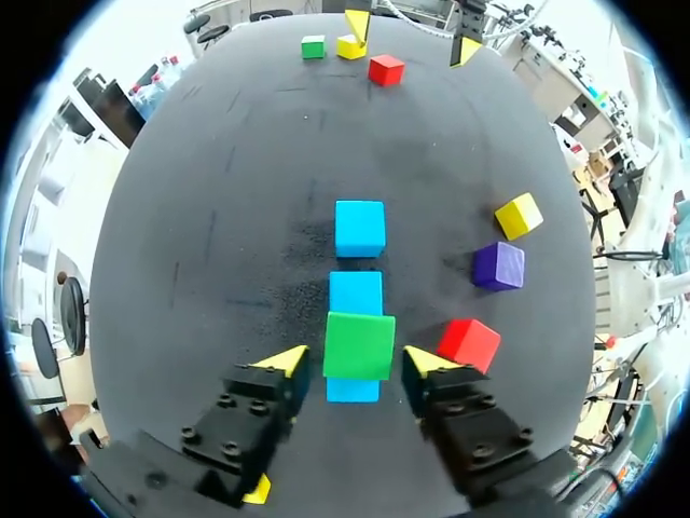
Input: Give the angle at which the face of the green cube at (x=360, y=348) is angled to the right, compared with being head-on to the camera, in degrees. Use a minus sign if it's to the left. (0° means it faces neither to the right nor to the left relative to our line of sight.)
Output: 5
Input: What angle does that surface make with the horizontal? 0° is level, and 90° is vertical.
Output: 1 degree
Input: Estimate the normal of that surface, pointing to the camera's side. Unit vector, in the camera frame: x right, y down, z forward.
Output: x=0.02, y=-0.23, z=-0.97
